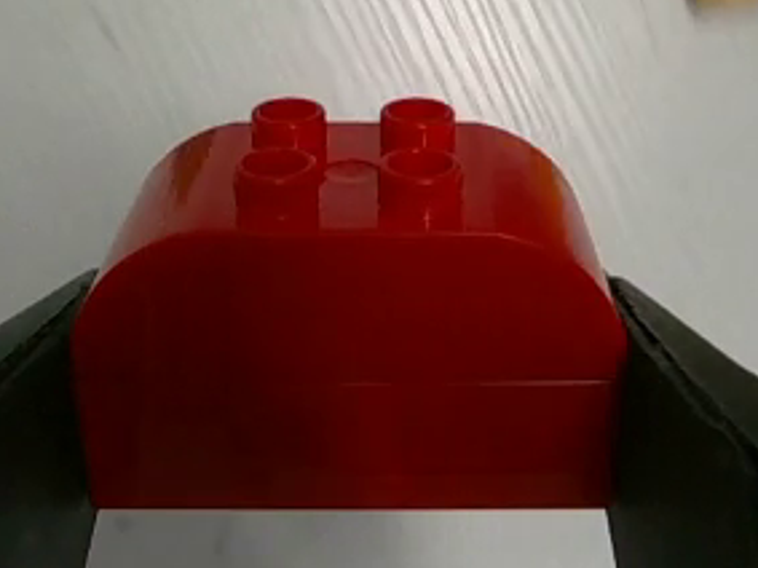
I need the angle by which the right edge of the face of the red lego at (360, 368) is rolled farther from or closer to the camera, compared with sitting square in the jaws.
1° closer to the camera
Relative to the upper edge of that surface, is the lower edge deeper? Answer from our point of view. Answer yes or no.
Yes
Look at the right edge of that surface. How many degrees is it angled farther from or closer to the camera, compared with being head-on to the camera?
4° closer to the camera
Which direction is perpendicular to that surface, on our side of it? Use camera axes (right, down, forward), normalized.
x=-0.04, y=0.46, z=-0.89
